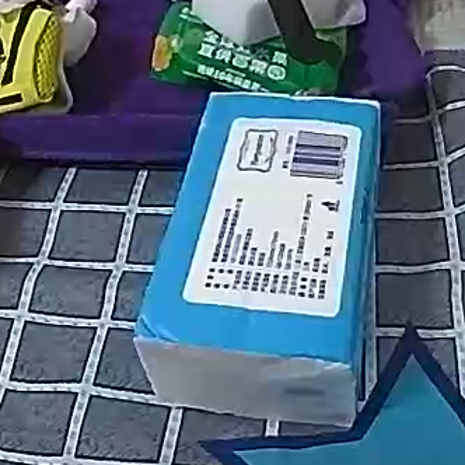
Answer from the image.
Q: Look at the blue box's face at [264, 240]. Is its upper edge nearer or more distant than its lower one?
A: More distant
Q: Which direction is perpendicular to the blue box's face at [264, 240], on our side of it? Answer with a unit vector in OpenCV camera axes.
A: (-0.07, -0.65, -0.76)
